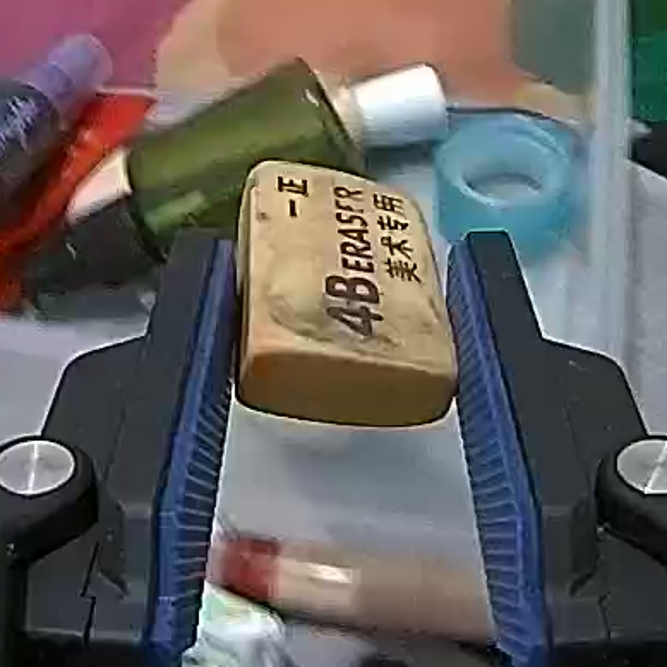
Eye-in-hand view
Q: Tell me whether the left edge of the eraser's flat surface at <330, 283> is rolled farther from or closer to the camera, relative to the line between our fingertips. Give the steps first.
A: Normal (right, down, forward): x=0.16, y=-0.57, z=-0.80
Line between the fingertips: x=1.00, y=0.00, z=0.01
Result: closer to the camera
